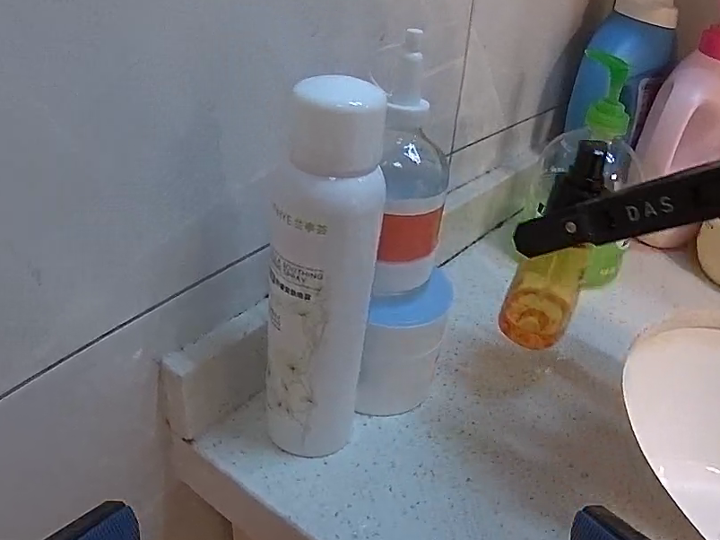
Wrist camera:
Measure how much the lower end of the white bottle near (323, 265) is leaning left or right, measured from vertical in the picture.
6 degrees left
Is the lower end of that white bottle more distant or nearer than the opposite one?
more distant
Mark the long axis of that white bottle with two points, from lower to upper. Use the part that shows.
(305, 456) and (343, 76)
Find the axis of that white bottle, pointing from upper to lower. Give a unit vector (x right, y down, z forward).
[-0.12, 0.85, 0.51]
